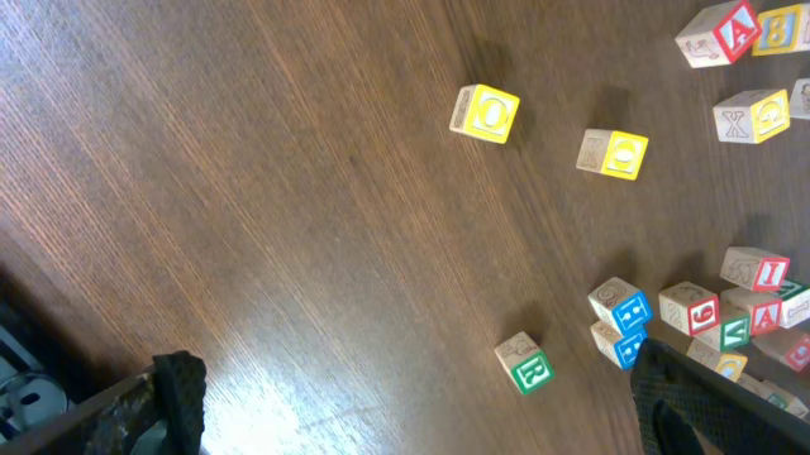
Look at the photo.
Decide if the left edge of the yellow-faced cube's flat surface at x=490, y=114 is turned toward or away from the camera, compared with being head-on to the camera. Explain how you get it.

Normal (right, down, forward): (0.20, 0.28, -0.94)
Result: toward

